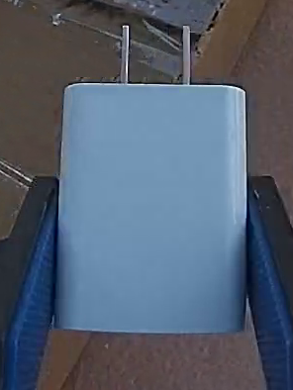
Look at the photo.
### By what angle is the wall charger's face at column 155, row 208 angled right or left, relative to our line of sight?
1 degree right.

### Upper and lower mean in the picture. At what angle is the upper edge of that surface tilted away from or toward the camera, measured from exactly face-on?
11 degrees away from the camera.

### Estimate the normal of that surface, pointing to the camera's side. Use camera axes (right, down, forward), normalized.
[0.00, -0.21, -0.98]

